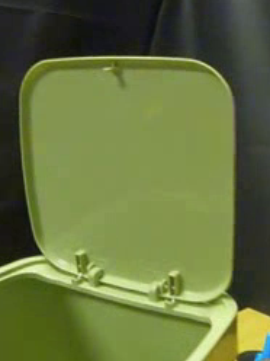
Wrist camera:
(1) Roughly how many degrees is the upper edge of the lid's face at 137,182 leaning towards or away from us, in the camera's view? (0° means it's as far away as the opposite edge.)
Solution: towards by 13°
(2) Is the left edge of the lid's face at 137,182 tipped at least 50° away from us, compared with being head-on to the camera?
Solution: no
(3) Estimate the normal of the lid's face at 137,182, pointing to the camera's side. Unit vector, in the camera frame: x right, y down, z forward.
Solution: (-0.47, 0.19, -0.86)
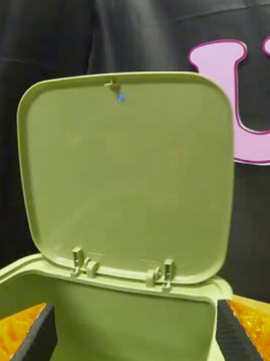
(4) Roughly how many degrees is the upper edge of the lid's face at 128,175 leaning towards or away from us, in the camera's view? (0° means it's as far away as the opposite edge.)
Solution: towards by 12°
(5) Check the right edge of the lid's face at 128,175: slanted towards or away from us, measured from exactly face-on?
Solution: towards
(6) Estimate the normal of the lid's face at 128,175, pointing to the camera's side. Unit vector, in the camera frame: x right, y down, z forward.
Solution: (-0.25, 0.22, -0.94)
